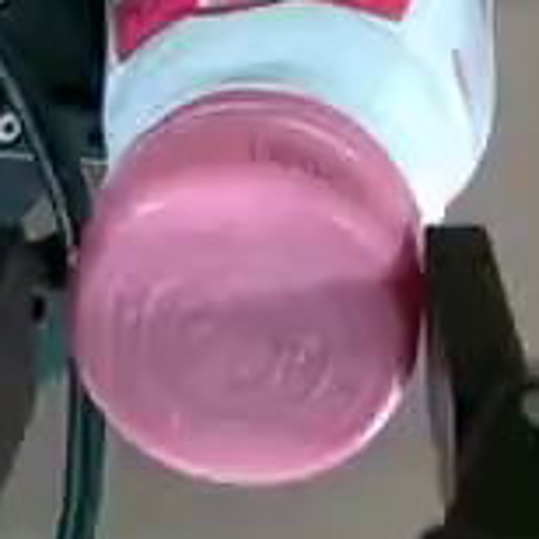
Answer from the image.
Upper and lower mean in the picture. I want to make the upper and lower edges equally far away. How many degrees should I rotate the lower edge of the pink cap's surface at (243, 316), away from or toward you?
turn it toward me by 26 degrees

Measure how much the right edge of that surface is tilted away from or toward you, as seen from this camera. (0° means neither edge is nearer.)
toward by 8 degrees

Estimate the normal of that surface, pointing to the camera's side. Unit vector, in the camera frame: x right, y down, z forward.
(-0.10, 0.41, -0.91)

